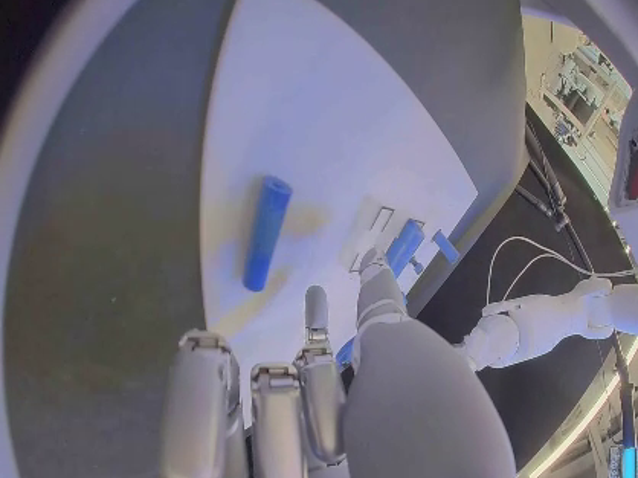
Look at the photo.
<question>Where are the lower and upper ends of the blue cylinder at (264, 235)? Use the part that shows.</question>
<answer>(252, 290) and (280, 179)</answer>
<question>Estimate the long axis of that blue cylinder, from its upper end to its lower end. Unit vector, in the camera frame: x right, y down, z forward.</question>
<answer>x=-0.41, y=0.82, z=0.40</answer>
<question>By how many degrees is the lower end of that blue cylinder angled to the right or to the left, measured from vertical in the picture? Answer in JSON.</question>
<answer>{"direction": "left", "degrees": 14}</answer>
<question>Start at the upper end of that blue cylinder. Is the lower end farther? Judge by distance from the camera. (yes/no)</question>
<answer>yes</answer>
